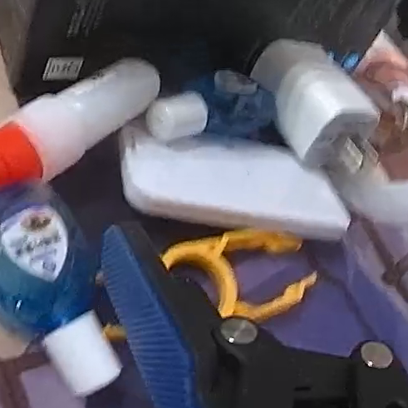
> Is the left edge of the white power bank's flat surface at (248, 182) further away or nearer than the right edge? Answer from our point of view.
nearer
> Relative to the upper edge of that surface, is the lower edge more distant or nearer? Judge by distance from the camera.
nearer
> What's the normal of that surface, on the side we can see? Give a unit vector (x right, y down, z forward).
(0.45, -0.66, -0.61)
